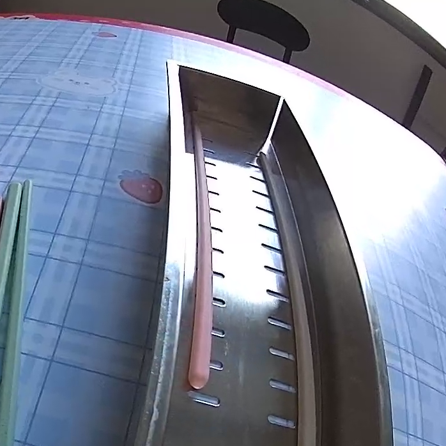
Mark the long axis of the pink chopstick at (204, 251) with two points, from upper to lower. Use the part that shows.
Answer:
(194, 114) and (196, 389)
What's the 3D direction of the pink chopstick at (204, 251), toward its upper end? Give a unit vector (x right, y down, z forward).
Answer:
x=-0.02, y=-0.64, z=0.77
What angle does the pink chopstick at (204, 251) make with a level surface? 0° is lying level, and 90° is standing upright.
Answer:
1 degree
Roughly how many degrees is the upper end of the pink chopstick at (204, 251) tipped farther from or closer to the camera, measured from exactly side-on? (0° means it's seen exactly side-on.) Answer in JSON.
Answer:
{"direction": "farther", "degrees": 53}
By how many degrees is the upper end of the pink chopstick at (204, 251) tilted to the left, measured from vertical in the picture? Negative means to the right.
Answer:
0
